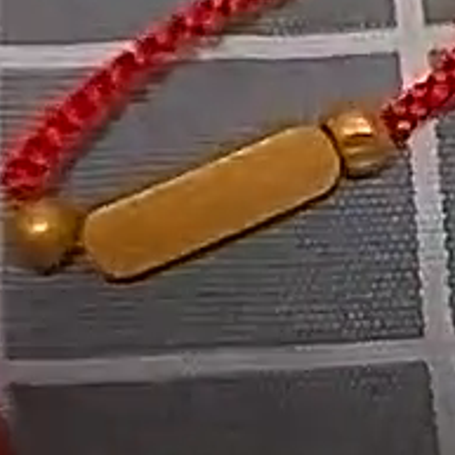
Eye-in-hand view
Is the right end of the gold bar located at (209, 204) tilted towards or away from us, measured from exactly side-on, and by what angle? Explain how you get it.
Ends: right (335, 146); left (83, 259)
Axis, left to right (right, down, forward): x=0.90, y=-0.43, z=0.06
Result: Away by 3 degrees

